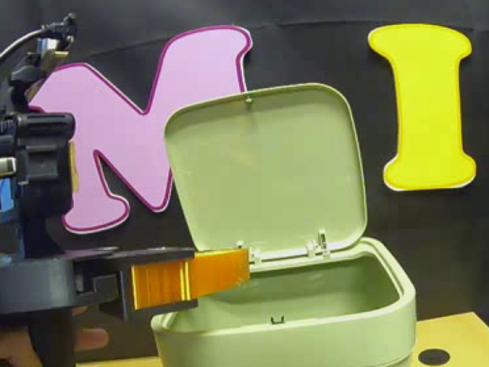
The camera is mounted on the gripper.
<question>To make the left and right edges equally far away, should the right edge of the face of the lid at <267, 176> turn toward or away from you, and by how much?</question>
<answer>Turn it 4° away from me</answer>
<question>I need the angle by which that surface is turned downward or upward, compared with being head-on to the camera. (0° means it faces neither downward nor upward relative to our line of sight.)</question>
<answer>12° down</answer>
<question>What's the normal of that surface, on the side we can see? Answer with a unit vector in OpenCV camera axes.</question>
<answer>(-0.11, 0.22, -0.97)</answer>
